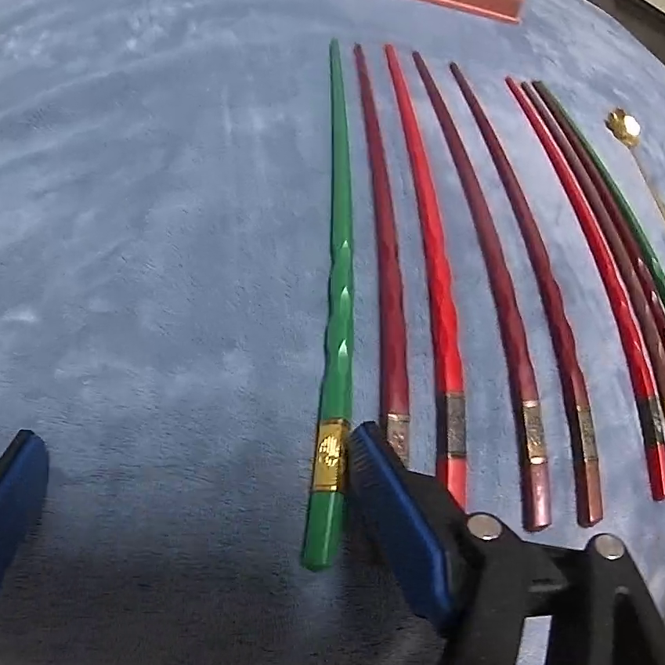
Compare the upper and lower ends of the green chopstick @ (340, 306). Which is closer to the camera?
Lower.
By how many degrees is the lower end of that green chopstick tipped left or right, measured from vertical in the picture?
2 degrees left.
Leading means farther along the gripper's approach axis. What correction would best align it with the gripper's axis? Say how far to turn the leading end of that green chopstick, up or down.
Turn it 44 degrees down.
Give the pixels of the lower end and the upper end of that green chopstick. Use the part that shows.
(316, 570) and (332, 41)
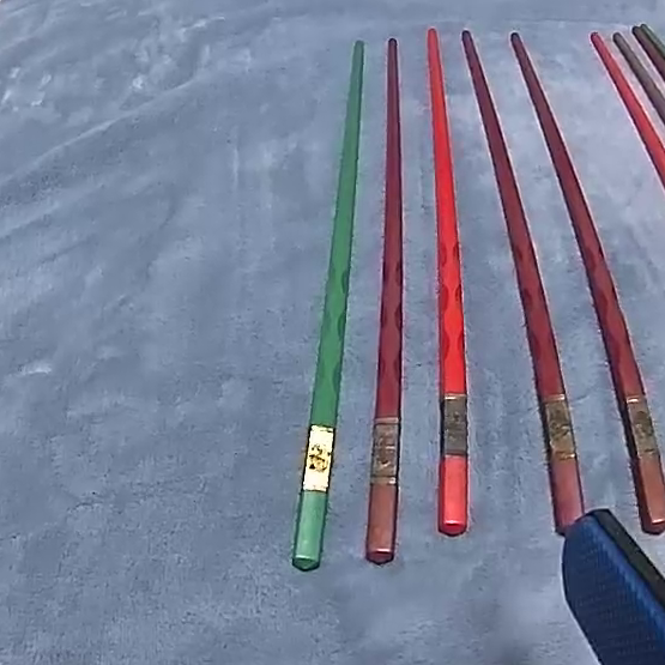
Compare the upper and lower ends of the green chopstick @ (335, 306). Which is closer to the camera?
Lower.
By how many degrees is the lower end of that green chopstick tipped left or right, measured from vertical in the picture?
6 degrees left.
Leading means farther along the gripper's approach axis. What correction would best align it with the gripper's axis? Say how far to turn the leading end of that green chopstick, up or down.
Turn it 36 degrees down.
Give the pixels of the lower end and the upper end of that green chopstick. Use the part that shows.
(303, 571) and (359, 41)
